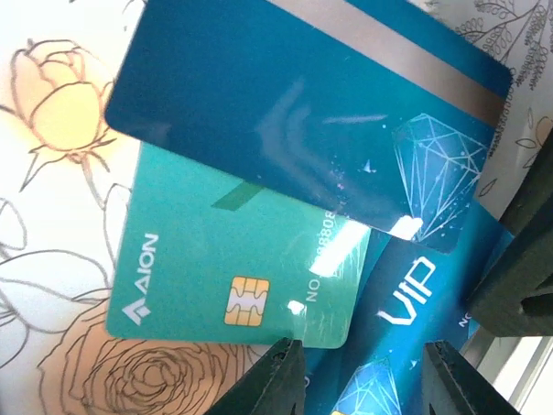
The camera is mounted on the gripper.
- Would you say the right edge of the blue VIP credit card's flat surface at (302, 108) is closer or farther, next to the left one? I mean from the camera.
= Farther
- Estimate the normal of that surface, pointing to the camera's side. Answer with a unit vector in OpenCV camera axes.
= x=0.20, y=0.06, z=-0.98
